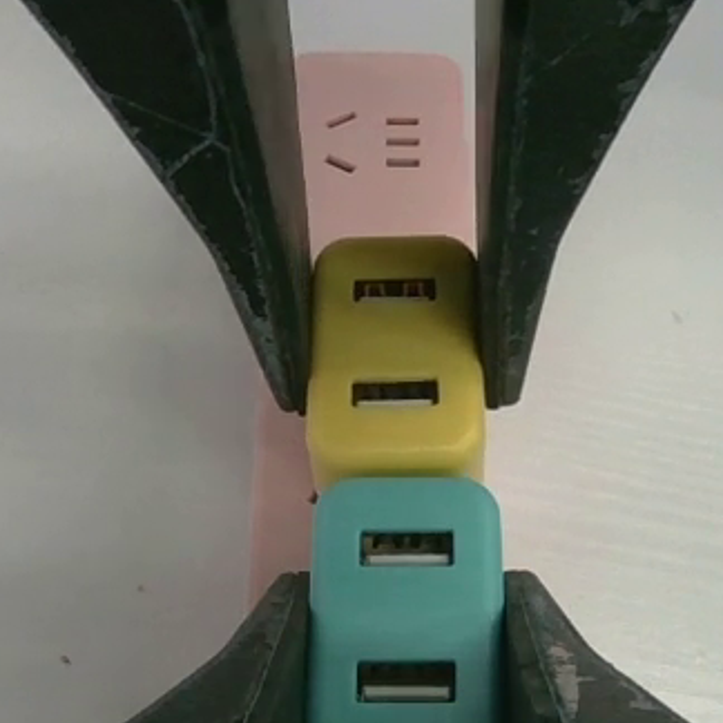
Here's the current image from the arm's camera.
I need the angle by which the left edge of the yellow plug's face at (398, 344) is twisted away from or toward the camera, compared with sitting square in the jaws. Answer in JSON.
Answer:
{"direction": "away", "degrees": 1}
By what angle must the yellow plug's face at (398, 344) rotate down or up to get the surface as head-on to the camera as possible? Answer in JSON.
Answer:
{"turn": "down", "degrees": 31}
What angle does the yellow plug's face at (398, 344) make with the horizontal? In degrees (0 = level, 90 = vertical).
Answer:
5°
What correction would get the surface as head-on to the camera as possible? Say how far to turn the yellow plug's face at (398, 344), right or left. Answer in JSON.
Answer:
{"turn": "right", "degrees": 3}
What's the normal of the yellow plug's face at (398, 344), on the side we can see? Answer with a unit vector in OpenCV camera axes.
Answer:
[-0.07, -0.50, -0.86]
